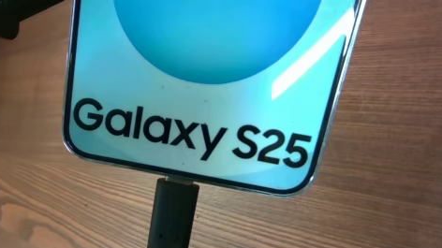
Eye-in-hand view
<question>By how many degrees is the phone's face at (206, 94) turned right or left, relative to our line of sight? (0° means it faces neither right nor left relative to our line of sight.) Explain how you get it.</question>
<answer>Normal (right, down, forward): (0.06, 0.01, -1.00)
Result: 1° right</answer>
